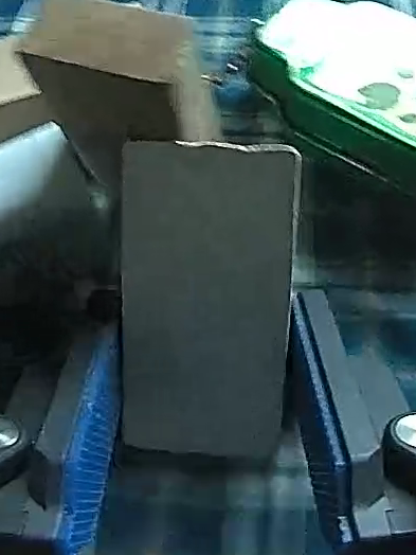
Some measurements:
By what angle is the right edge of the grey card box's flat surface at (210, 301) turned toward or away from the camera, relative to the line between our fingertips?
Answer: 4 deg toward.
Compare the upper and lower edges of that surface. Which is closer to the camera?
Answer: Upper.
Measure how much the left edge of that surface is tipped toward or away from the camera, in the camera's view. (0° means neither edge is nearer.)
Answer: 4 deg away.
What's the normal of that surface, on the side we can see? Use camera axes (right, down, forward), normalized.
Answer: (-0.07, 0.25, -0.97)
